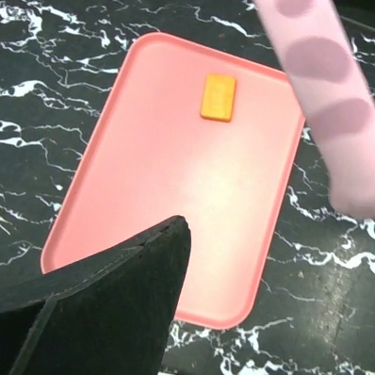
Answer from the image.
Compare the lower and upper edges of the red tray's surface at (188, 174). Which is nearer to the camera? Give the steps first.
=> Normal (right, down, forward): (-0.09, -0.19, -0.98)
Result: lower
